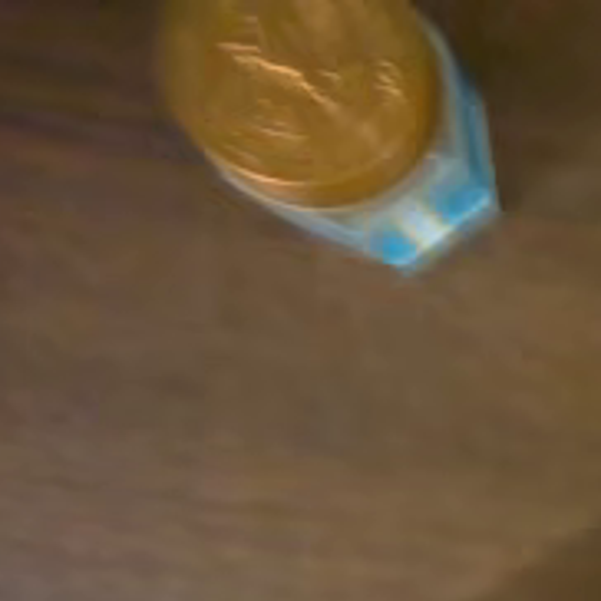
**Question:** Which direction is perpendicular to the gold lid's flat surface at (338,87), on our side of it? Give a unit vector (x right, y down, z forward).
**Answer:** [-0.31, 0.12, -0.94]

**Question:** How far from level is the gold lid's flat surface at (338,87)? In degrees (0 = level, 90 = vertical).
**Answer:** 16°

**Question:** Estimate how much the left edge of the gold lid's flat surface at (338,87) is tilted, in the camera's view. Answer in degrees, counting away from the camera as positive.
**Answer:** 16

